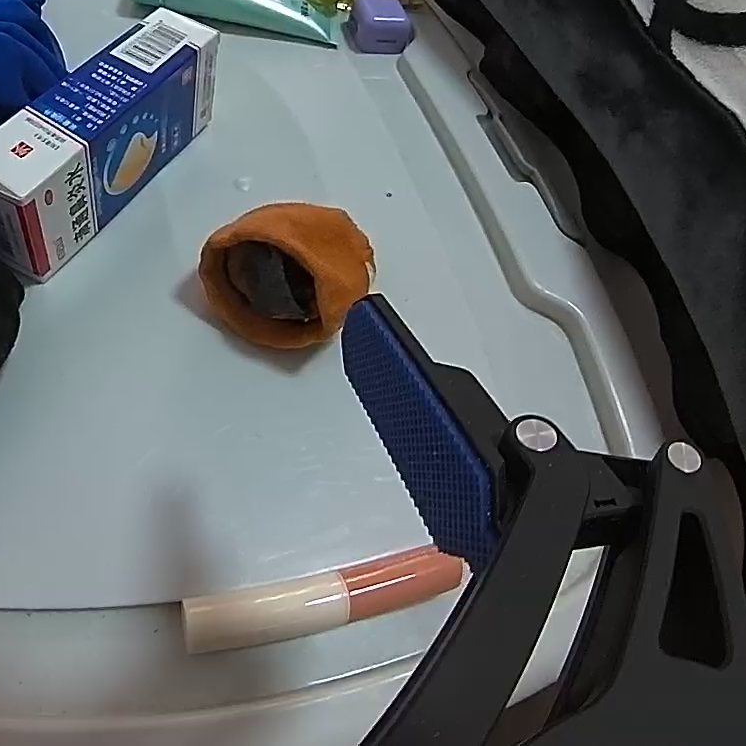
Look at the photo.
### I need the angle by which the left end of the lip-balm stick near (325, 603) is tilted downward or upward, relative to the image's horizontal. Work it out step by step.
Ends: left (183, 630); right (462, 558)
Result: Downward by 14°

